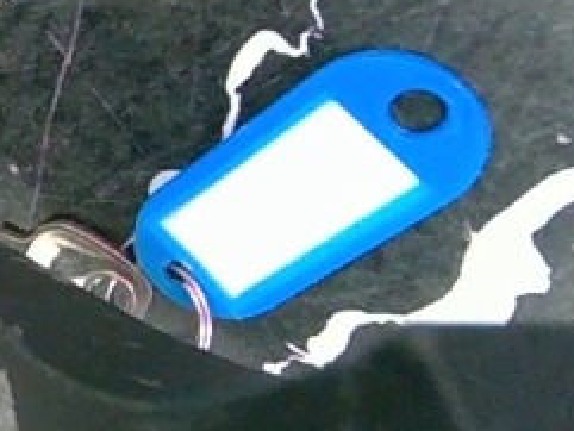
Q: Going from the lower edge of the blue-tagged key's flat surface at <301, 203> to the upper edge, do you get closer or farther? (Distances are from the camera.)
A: closer
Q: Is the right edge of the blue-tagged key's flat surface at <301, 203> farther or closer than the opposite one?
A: closer
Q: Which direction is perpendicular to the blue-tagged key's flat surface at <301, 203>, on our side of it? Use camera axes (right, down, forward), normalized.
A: x=-0.14, y=0.40, z=-0.91
